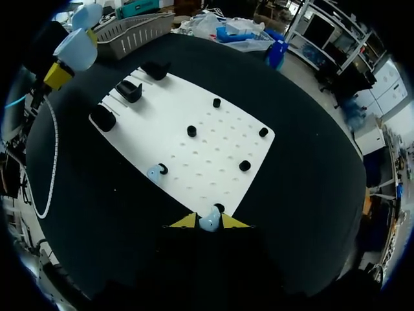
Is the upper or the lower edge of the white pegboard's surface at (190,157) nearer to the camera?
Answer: the lower edge
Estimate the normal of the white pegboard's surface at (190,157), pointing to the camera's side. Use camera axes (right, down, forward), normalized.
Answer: (0.06, -0.31, -0.95)
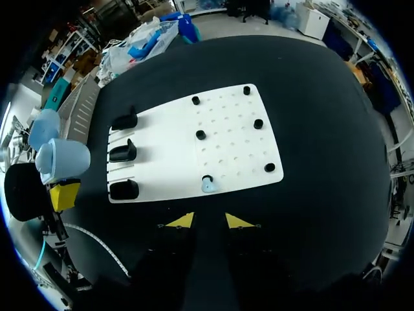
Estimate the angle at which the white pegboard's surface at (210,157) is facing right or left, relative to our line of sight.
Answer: 10° left
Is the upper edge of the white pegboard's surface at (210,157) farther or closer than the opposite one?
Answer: farther
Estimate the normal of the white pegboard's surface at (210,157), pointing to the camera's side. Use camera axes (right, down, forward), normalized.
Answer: (-0.20, -0.21, -0.96)
